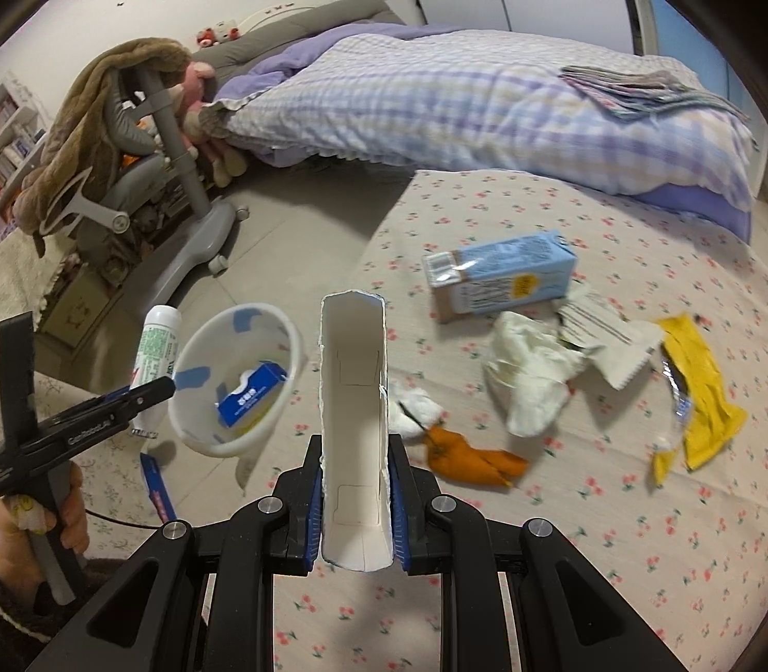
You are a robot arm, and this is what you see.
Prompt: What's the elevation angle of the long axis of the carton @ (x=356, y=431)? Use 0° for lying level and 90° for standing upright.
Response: 12°

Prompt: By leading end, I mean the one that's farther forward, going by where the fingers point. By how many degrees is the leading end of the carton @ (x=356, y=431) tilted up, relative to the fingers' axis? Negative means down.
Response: 59

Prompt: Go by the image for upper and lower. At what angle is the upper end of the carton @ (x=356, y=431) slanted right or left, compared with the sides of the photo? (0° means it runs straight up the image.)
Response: 1° left

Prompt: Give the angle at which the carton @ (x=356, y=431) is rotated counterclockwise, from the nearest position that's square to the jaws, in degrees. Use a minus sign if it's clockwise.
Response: 1

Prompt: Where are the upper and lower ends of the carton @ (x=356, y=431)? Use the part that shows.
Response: (x=354, y=290) and (x=359, y=571)

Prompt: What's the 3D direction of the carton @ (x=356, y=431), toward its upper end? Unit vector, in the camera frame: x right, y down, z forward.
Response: [-0.05, -0.93, 0.36]

